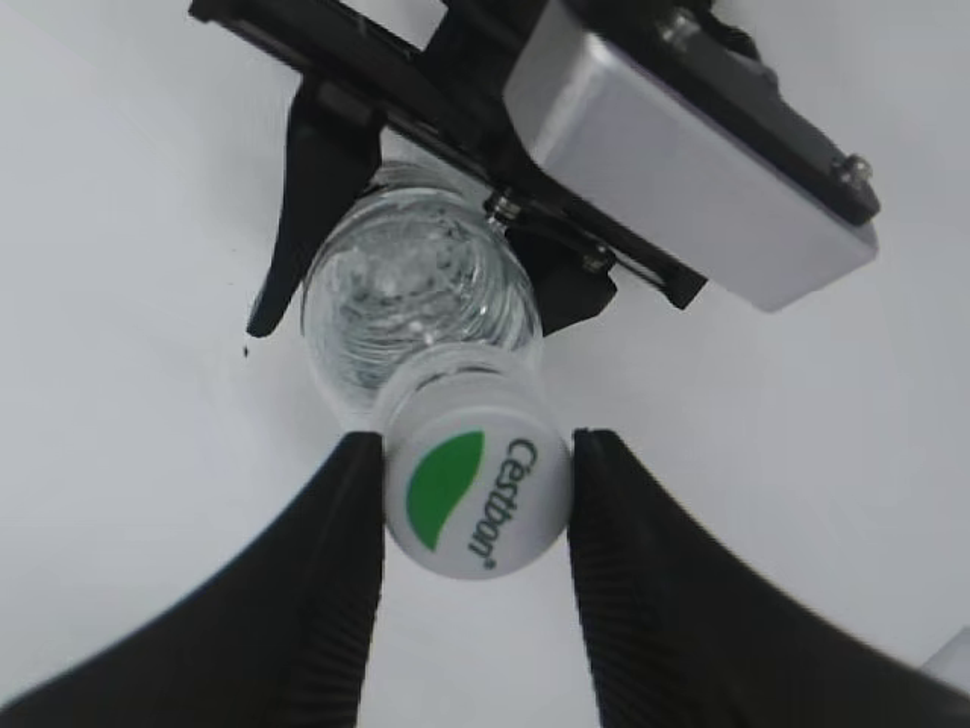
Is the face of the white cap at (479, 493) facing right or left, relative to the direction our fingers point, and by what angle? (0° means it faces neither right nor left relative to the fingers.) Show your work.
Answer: Normal (right, down, forward): x=0.09, y=0.28, z=-0.96
Fingers: x=-0.02, y=-0.45, z=0.89
Result: Right by 4 degrees
